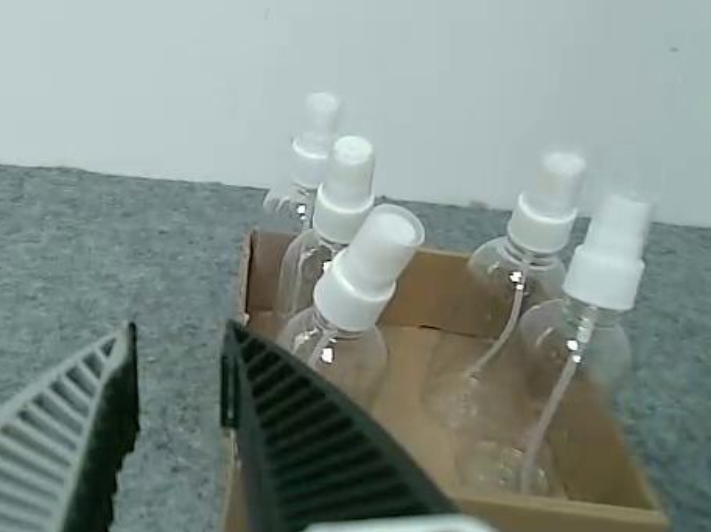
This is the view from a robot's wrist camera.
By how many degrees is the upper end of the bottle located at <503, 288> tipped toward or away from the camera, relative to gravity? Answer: toward by 6°
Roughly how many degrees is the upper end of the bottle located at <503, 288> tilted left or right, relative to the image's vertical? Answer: right by 30°
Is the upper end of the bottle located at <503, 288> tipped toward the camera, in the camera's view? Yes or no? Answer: yes
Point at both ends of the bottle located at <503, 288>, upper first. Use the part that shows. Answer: <579, 154> and <430, 416>
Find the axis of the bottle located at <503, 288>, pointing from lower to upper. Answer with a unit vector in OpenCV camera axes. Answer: (0.23, -0.68, -0.70)
